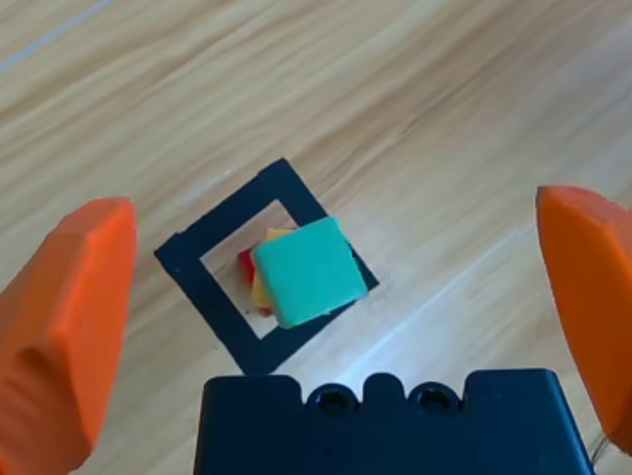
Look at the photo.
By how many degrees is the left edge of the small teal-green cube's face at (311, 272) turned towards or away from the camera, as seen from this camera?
Towards by 8°.

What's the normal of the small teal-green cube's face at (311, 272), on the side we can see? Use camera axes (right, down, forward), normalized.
x=0.14, y=-0.09, z=-0.99

